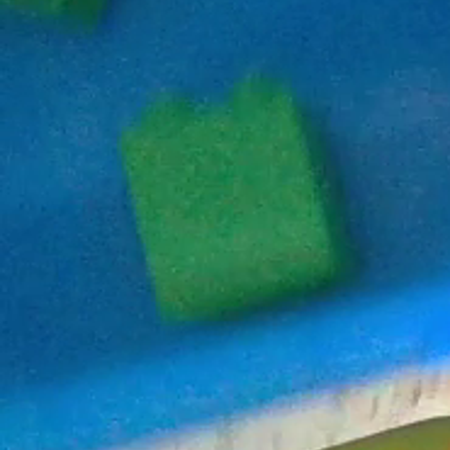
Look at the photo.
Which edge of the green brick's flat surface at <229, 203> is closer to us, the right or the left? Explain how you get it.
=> Normal (right, down, forward): x=-0.27, y=-0.07, z=-0.96
Result: right
